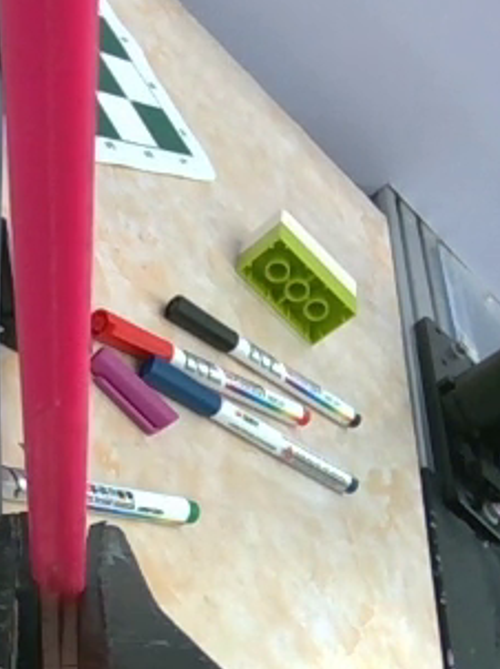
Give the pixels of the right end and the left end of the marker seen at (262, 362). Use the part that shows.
(361, 421) and (167, 304)
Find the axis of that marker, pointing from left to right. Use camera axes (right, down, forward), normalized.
(0.67, 0.42, 0.61)
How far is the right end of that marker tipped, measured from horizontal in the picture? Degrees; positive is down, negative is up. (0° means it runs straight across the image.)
31
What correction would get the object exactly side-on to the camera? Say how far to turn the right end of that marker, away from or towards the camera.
turn it 40 degrees towards the camera
